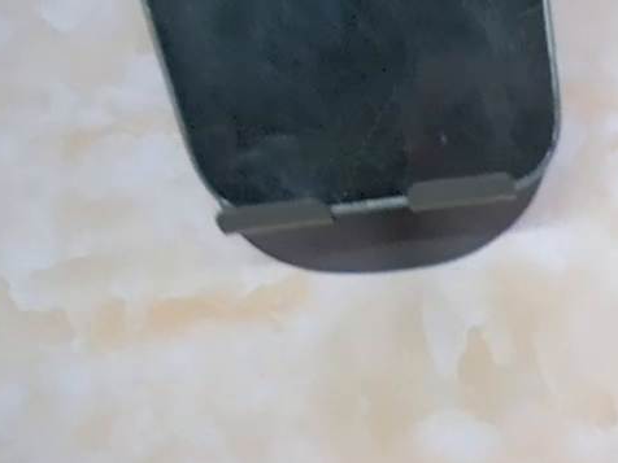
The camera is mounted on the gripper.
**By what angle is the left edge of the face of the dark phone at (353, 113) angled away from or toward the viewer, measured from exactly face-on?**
Away from the viewer by 5°

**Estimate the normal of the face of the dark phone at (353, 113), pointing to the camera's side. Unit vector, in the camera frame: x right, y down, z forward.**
x=-0.14, y=0.09, z=-0.99

